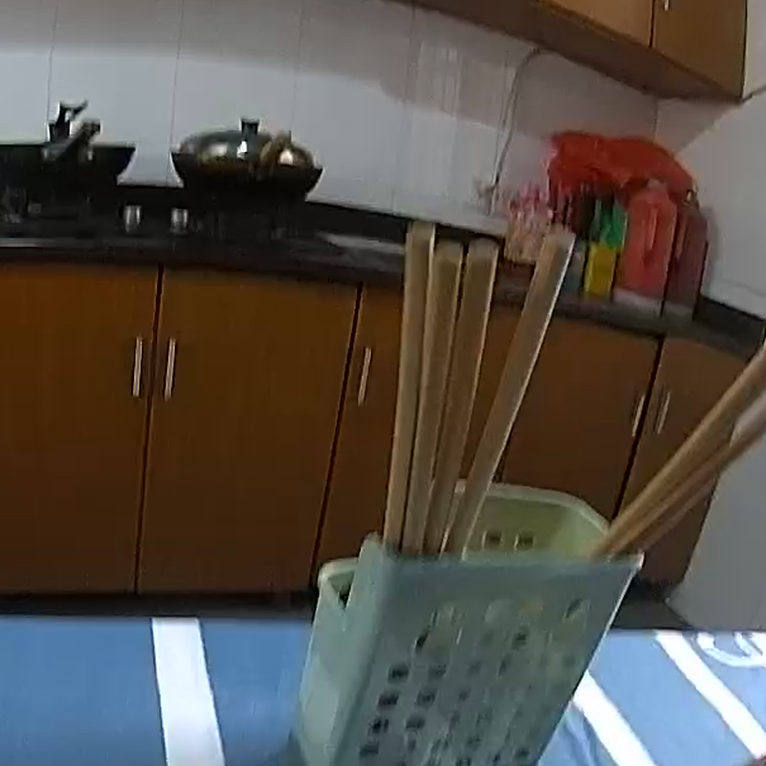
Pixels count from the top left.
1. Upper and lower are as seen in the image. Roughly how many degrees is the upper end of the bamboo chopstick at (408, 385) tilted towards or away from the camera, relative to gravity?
26 degrees towards
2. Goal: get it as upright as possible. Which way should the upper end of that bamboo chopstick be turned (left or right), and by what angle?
turn it 5 degrees right
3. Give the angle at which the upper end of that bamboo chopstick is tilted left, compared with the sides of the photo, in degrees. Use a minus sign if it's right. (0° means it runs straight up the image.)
-5
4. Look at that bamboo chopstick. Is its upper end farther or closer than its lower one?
closer
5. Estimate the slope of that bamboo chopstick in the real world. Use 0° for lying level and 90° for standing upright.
63 degrees
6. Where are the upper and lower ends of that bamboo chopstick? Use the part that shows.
(418, 221) and (390, 549)
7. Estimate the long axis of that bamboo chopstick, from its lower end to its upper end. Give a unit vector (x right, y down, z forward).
(0.06, -0.78, -0.62)
